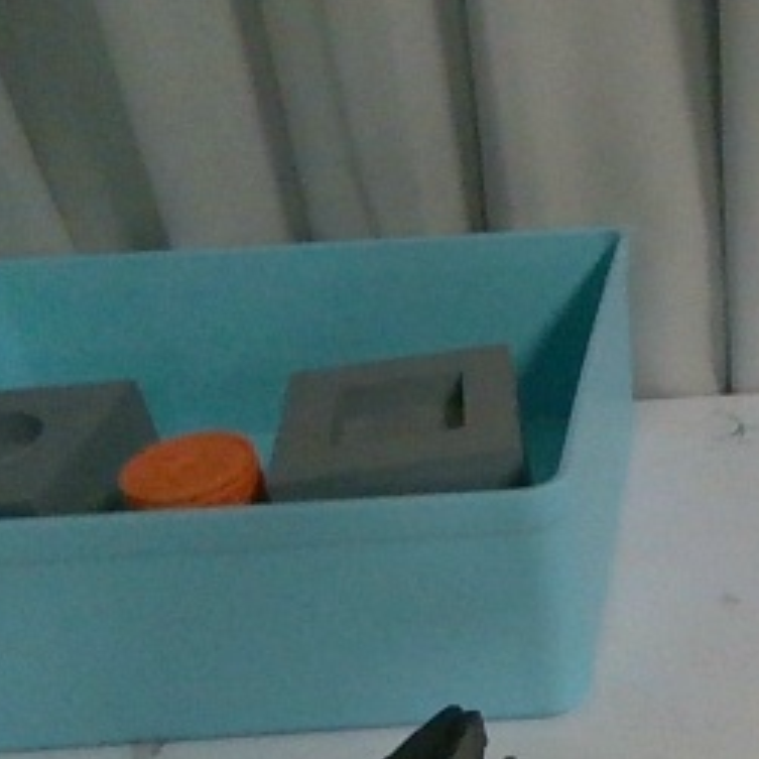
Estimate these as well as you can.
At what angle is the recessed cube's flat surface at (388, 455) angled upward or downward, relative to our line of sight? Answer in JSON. {"direction": "up", "degrees": 59}
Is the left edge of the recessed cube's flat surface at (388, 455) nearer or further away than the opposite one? Further away
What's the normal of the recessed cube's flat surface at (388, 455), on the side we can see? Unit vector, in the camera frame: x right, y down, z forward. [-0.18, -0.87, -0.45]
